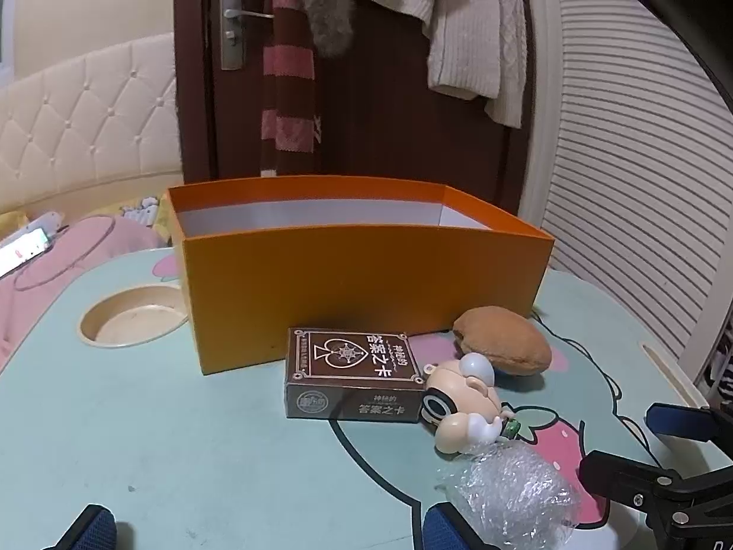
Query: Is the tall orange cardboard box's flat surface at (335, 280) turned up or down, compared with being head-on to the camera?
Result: down
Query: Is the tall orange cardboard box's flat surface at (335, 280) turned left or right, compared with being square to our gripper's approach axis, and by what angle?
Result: 19° right
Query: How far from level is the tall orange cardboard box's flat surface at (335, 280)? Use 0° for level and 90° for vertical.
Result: 88°
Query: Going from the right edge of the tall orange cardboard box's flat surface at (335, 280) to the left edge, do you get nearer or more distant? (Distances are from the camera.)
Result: nearer
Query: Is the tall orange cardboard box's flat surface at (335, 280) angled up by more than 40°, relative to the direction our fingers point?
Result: no
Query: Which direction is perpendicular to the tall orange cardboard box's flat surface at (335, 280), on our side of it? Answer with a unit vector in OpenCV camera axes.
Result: (0.48, 0.43, -0.76)
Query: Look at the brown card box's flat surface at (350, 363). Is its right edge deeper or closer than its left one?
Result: deeper
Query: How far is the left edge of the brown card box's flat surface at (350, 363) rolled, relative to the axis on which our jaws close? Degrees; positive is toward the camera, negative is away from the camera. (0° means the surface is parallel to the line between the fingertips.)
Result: -2
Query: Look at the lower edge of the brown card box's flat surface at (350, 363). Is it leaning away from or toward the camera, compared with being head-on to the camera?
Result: toward
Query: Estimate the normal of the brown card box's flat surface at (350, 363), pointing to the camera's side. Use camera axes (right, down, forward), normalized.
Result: (0.12, -0.90, -0.41)
